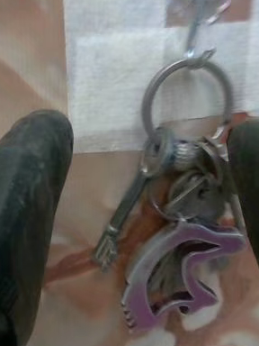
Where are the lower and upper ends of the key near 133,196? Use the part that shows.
94,265 and 171,130
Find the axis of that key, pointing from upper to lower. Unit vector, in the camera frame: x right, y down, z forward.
x=-0.45, y=0.82, z=0.35
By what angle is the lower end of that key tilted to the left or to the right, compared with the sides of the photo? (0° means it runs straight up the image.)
30 degrees left.
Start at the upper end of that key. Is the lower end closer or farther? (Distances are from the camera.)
Farther.
